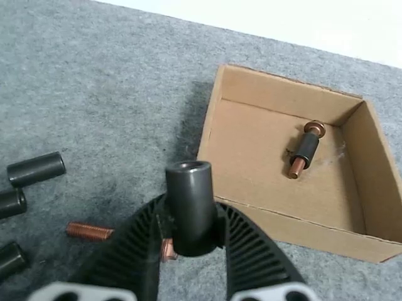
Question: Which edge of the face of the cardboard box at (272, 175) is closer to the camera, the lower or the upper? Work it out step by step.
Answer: Normal (right, down, forward): [0.16, -0.64, -0.75]
Result: The lower edge

